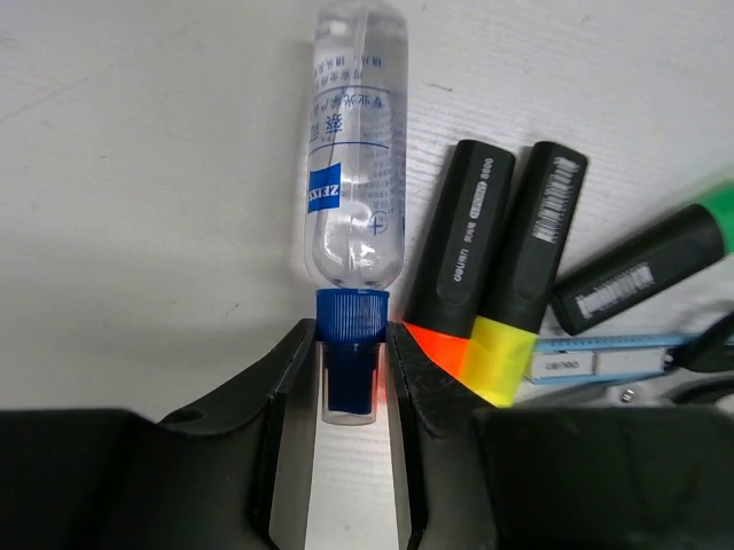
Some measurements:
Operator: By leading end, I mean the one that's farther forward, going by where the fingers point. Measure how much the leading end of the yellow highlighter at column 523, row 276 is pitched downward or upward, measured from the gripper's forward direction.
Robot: Up by 40 deg
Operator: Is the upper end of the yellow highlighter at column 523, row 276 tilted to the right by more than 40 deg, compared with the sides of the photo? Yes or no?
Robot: No
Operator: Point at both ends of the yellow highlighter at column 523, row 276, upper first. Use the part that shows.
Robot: column 562, row 144 and column 485, row 401
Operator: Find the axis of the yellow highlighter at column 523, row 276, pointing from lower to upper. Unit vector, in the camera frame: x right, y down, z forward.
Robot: (0.28, -0.96, 0.00)
